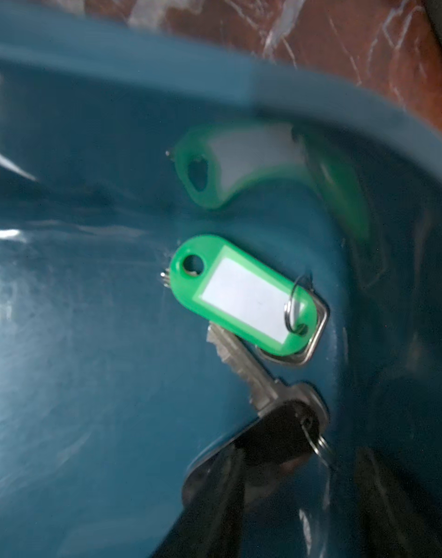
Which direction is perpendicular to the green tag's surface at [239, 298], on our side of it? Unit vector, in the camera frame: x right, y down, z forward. [0.02, 0.14, -0.99]
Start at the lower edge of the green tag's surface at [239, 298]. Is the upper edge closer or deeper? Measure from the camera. Closer.
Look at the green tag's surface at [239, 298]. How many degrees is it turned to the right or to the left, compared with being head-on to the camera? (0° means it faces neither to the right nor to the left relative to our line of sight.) To the right by 5 degrees.
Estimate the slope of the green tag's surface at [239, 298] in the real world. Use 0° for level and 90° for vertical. 5 degrees.
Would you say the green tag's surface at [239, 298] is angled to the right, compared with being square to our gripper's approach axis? Yes.
